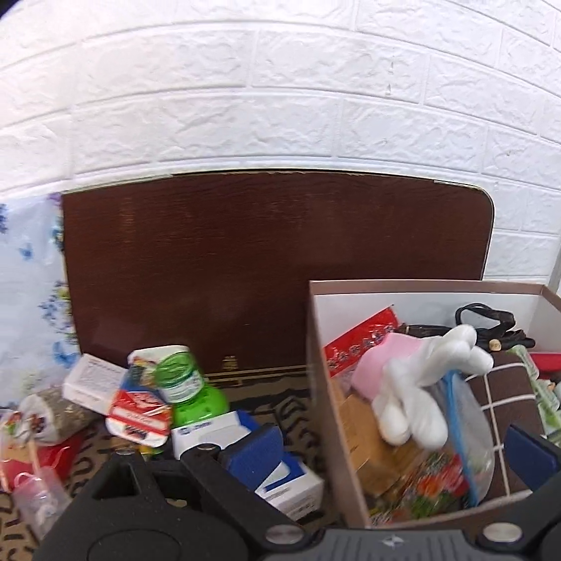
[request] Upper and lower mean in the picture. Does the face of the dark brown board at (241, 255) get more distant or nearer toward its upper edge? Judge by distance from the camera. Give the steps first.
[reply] Normal (right, down, forward): [0.11, 0.36, -0.93]
Result: Nearer
